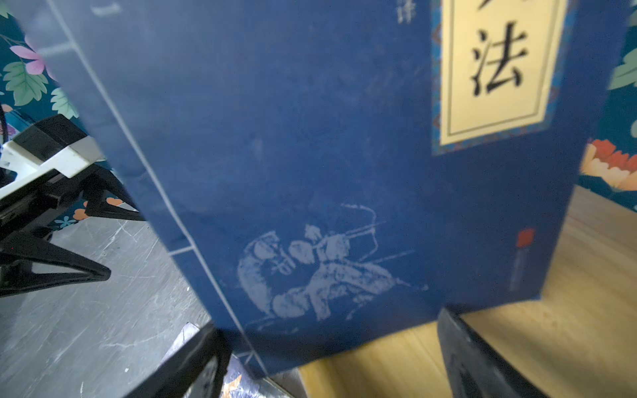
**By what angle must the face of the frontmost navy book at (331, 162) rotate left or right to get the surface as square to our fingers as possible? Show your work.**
Normal (right, down, forward): x=0.07, y=0.45, z=-0.89
Fingers: x=0.05, y=-0.47, z=0.88
Result: turn it left by 7 degrees

